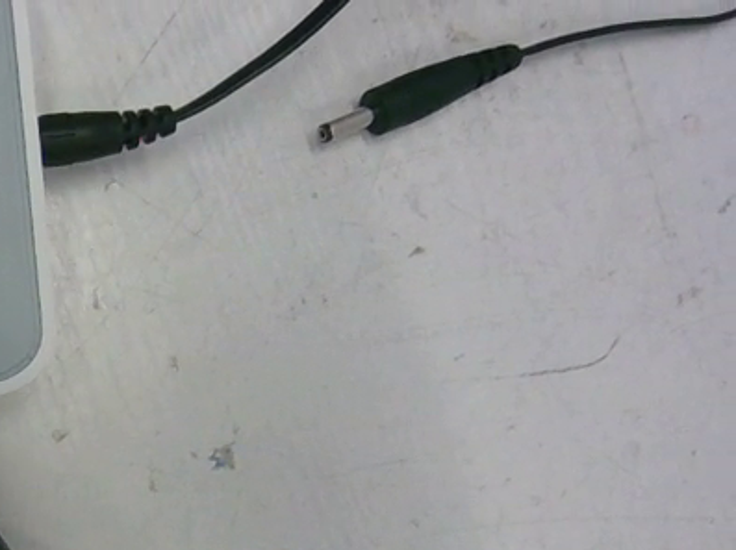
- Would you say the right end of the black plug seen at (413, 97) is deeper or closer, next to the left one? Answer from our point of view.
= Deeper
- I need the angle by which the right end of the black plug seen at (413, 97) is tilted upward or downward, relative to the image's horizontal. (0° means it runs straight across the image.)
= Upward by 23 degrees
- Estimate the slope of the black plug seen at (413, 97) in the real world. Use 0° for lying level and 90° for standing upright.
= 7 degrees
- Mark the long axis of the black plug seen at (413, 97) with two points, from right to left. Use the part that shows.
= (523, 50) and (317, 138)
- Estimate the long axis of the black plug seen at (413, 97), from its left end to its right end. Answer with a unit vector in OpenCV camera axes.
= (0.86, -0.35, 0.37)
